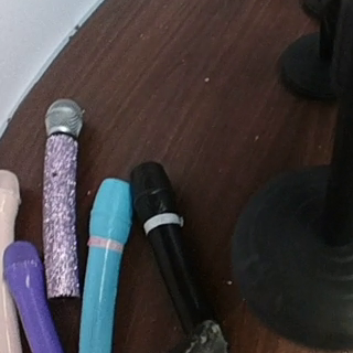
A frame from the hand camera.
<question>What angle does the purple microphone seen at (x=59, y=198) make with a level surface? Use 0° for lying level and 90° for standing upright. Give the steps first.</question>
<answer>Ends: upper (x=65, y=99); lower (x=66, y=297)
Axis, lower to upper (right, down, forward): (-0.12, -0.89, 0.44)
Up: (-0.33, -0.44, -0.84)
Result: 3°.</answer>
